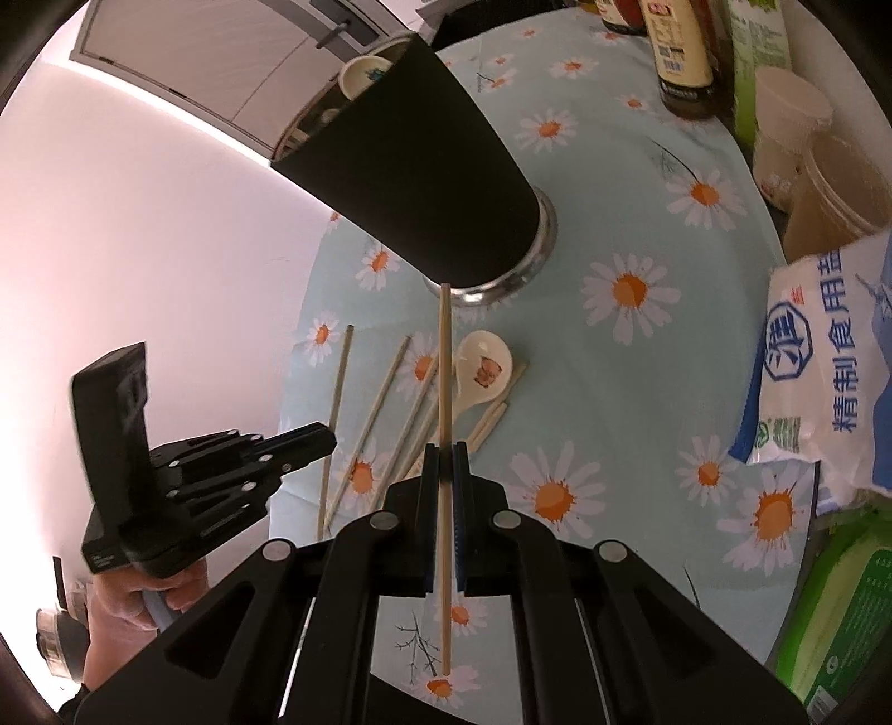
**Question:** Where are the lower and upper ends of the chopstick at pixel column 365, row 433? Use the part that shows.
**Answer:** column 325, row 530 and column 408, row 335

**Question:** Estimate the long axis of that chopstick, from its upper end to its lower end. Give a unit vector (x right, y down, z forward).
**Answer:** x=-0.41, y=0.91, z=-0.01

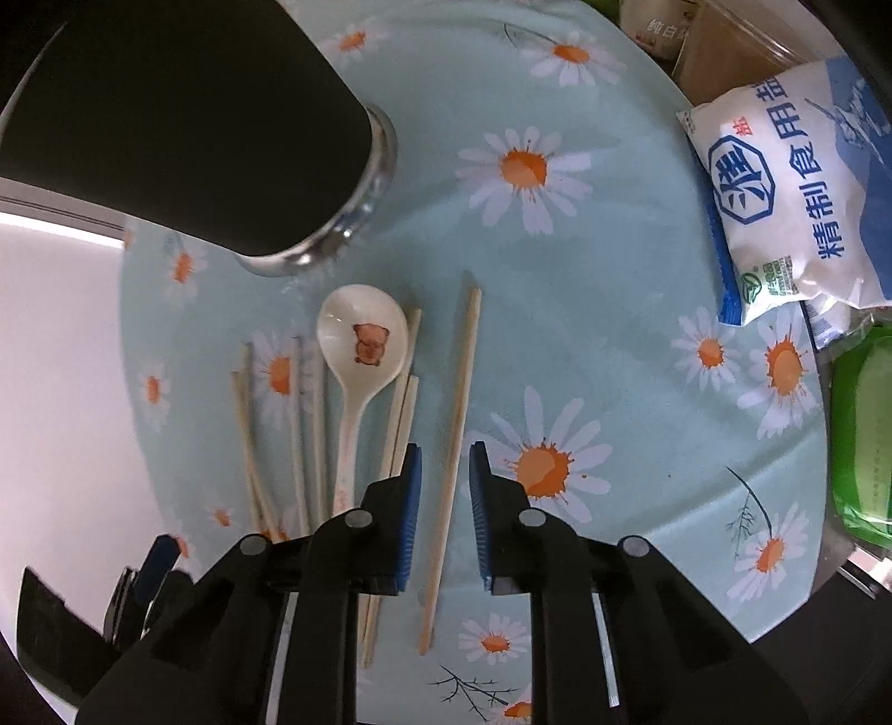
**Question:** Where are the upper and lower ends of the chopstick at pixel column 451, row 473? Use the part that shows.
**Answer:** column 476, row 287 and column 421, row 654

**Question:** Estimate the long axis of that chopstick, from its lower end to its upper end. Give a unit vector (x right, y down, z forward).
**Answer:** x=0.13, y=-0.99, z=-0.01

